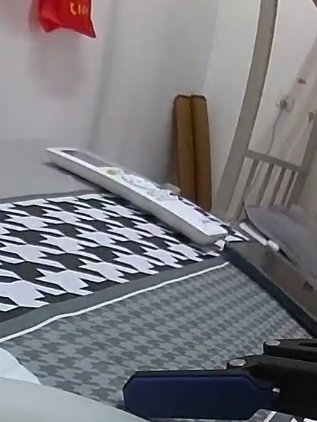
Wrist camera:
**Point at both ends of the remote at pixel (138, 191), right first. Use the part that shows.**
(224, 242) and (46, 149)

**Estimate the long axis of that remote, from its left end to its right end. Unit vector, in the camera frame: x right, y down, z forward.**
x=0.83, y=0.42, z=-0.37

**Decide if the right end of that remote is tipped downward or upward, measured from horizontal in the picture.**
Down.

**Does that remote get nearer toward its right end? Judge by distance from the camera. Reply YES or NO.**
YES

